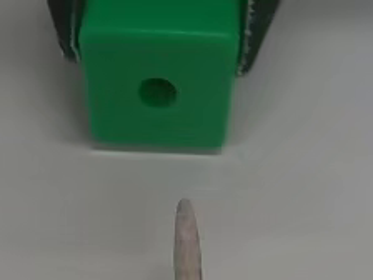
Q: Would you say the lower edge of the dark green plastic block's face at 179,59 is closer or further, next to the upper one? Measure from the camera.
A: Further
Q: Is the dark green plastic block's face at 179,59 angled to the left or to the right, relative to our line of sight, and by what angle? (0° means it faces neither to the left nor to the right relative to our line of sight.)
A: 4° left
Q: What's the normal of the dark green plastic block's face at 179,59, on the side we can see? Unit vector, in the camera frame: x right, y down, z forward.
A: x=-0.05, y=0.70, z=-0.71
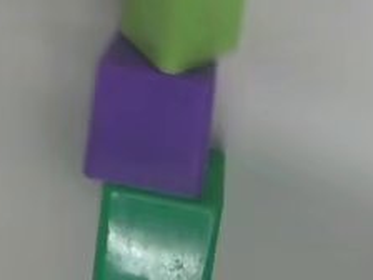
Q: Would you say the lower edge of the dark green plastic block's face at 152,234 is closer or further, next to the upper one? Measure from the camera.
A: Further
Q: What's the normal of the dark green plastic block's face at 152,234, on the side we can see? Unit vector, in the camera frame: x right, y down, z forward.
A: x=-0.08, y=0.43, z=-0.90
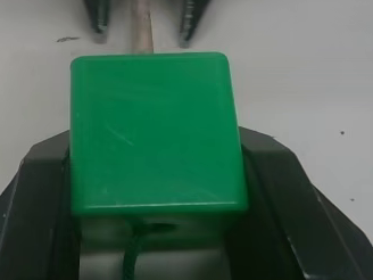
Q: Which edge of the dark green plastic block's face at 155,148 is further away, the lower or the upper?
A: Upper
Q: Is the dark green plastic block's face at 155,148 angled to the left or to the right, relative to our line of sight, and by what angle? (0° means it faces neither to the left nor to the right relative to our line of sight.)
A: 2° right
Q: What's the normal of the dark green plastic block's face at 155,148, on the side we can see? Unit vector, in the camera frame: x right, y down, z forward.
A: x=0.09, y=-0.35, z=-0.93
